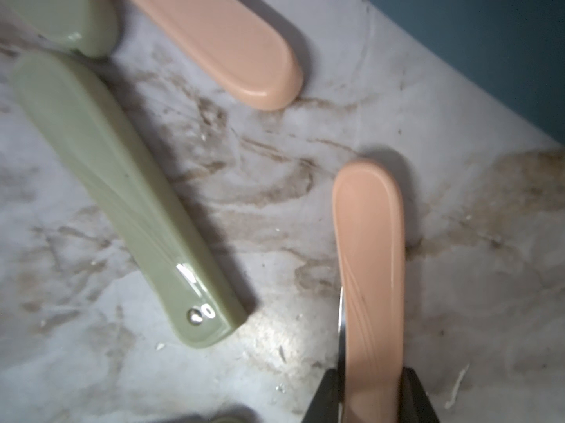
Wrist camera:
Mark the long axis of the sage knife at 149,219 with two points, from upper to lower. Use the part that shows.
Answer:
42,49 and 223,339
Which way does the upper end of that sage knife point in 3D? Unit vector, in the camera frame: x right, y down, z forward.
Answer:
[-0.50, -0.85, 0.15]
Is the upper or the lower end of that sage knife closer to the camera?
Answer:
The lower end
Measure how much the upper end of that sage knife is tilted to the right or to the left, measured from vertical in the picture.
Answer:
32° to the left
